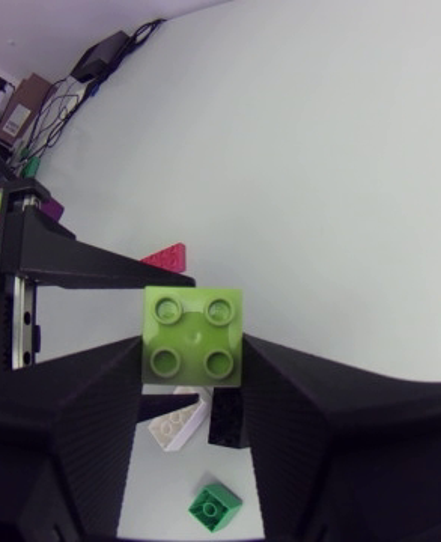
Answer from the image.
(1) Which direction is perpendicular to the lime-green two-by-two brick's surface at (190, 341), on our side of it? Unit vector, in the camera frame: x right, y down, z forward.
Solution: [0.04, -0.16, -0.99]
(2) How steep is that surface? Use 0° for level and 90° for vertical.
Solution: 39 deg
